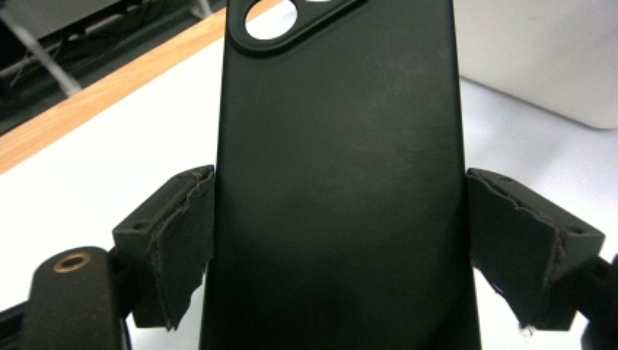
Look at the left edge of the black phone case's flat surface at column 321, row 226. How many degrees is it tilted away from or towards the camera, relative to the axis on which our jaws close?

4° away

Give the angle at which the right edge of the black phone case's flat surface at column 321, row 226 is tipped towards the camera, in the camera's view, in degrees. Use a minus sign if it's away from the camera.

2

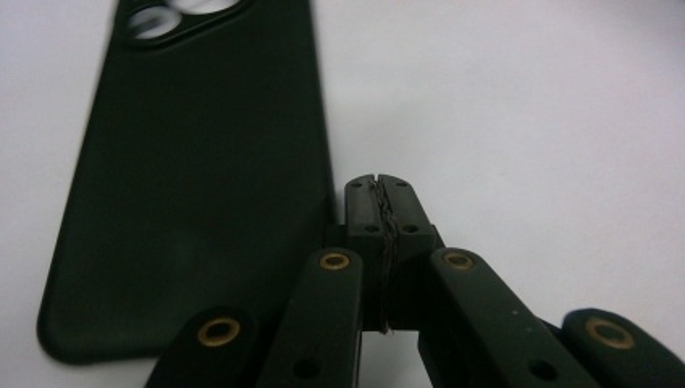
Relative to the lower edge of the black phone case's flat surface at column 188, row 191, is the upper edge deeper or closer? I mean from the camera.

deeper

